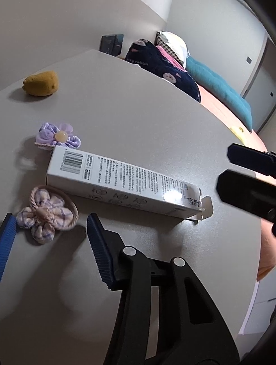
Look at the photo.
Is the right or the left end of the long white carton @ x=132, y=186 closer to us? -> left
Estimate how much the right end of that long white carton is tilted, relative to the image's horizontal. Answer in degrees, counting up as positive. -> -15
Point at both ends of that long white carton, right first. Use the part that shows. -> x=213, y=210 and x=47, y=165
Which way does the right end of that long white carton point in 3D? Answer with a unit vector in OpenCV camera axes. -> x=0.89, y=0.24, z=0.39
